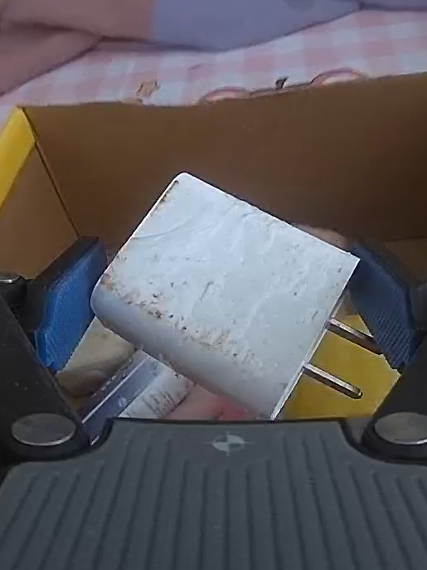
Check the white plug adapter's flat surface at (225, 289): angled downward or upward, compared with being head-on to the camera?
up
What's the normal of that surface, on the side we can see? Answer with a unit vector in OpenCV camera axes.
(-0.04, -0.37, -0.93)
